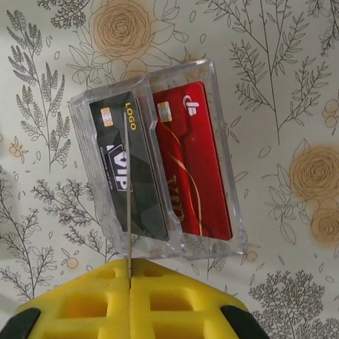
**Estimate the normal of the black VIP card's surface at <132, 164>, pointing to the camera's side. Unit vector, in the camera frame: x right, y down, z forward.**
x=-0.58, y=0.32, z=-0.75

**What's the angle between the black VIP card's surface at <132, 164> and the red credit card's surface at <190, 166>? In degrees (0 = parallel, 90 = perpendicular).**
1 degree

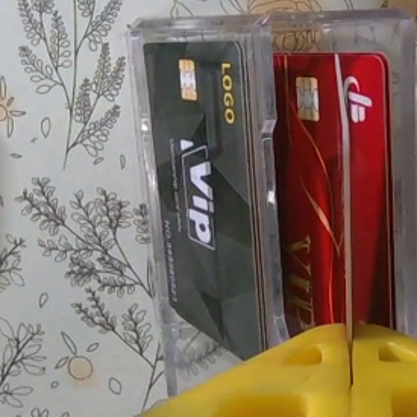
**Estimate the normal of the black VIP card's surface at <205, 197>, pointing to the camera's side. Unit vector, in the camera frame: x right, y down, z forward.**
x=-0.85, y=0.23, z=-0.47

